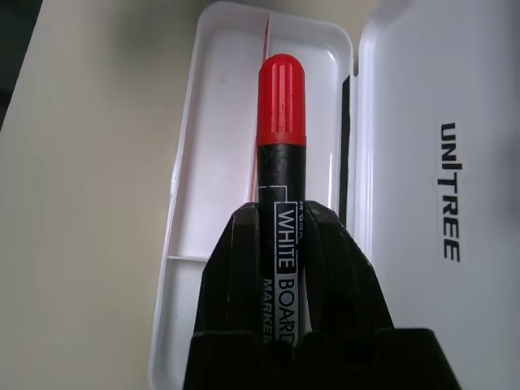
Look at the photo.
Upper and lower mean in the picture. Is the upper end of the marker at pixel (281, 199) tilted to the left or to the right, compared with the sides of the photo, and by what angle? 0°
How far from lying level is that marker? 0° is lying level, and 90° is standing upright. 4°
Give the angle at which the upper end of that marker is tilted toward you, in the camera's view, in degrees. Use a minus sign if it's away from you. -7
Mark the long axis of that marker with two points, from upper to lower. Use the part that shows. (280, 54) and (281, 345)
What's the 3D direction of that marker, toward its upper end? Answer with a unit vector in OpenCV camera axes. [0.01, -0.99, 0.11]
